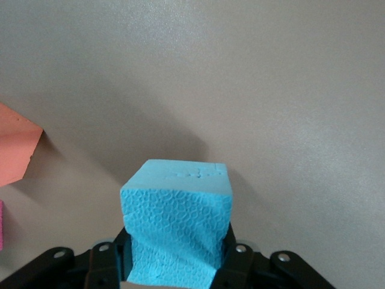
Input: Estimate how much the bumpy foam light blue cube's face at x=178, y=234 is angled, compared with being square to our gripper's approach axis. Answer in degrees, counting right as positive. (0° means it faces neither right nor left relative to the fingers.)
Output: -3
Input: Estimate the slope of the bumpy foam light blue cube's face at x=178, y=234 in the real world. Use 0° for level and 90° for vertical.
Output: 2 degrees
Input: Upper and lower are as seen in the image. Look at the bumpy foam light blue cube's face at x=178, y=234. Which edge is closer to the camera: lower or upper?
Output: upper
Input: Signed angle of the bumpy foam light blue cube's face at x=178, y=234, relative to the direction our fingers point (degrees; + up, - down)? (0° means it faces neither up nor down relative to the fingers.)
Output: -7
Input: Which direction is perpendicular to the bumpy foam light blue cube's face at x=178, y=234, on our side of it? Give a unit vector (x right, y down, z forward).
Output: [-0.06, 0.19, -0.98]
